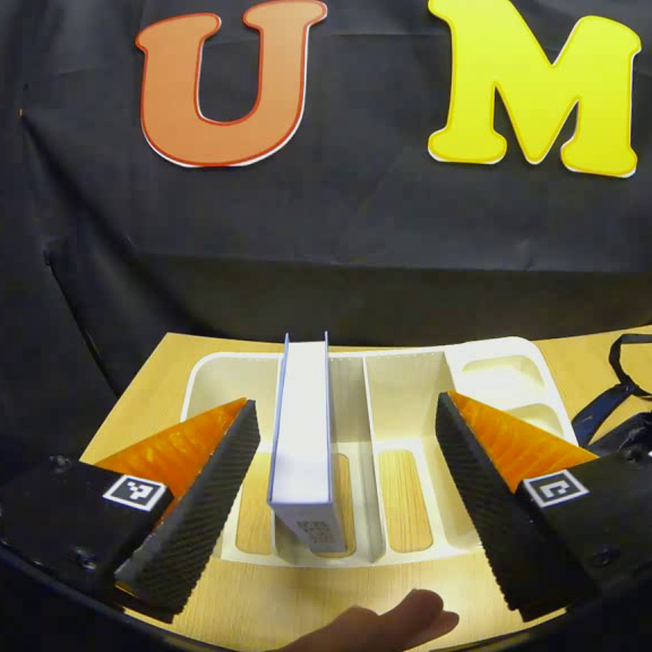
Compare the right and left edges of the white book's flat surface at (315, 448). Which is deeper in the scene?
the left edge

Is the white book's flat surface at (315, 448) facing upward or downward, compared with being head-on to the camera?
upward

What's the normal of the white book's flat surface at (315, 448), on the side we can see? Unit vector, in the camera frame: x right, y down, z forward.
(-0.10, -0.80, -0.59)

